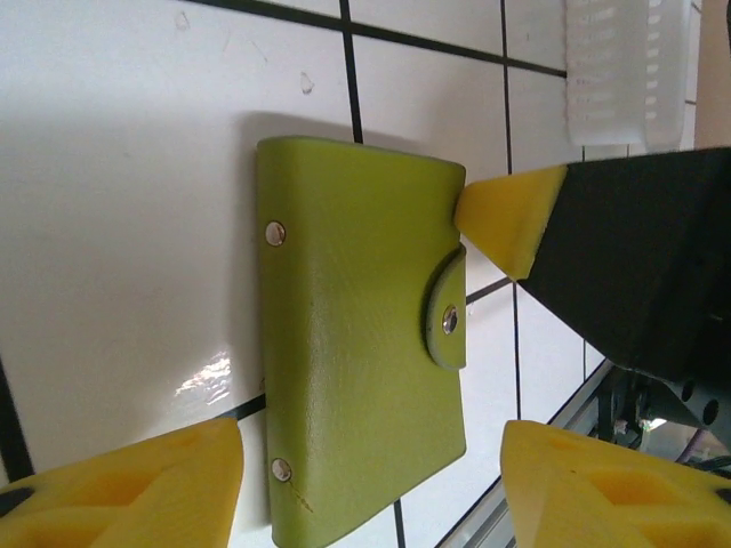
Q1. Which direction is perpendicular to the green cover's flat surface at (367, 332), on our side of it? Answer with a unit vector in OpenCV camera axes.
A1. x=0.71, y=0.09, z=-0.70

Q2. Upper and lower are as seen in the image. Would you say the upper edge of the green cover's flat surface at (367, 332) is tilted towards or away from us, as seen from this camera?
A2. Towards us

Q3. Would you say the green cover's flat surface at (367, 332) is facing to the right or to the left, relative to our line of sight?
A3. To the right

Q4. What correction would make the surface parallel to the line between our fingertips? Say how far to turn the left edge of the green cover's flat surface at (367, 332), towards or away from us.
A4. Turn it away from us by 45°

